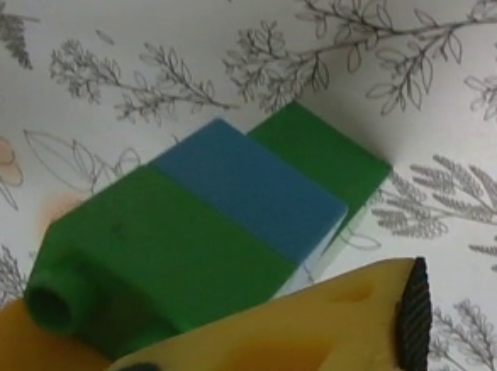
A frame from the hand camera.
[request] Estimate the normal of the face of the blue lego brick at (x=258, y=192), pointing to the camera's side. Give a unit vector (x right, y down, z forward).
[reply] [0.14, -0.60, -0.79]
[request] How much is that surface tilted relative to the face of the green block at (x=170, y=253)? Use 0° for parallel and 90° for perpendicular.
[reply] 3 deg.
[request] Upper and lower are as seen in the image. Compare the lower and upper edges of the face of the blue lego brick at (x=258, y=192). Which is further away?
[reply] Upper.
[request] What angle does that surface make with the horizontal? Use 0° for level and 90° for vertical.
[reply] 79 deg.
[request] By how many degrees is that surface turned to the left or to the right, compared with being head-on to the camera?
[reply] Right by 11 deg.
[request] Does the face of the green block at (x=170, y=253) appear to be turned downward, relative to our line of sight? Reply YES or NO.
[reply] NO
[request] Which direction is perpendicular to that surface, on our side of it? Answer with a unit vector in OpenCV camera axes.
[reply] [0.09, -0.59, -0.80]
